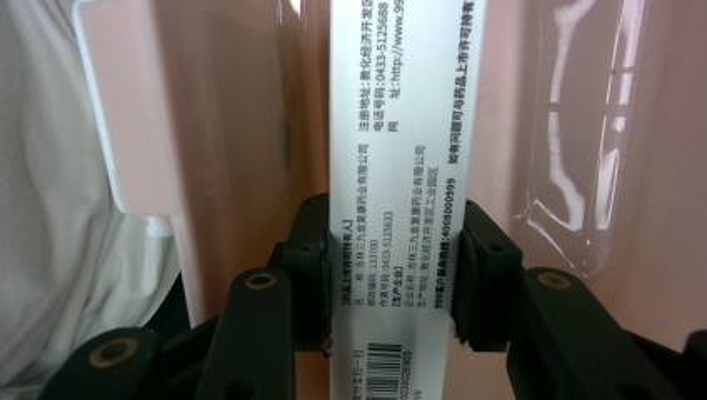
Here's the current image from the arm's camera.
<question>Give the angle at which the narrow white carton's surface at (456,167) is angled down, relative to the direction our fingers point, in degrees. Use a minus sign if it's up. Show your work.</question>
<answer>Normal (right, down, forward): x=-0.08, y=0.31, z=-0.95
Fingers: x=-0.01, y=-0.30, z=0.96
Result: 1</answer>
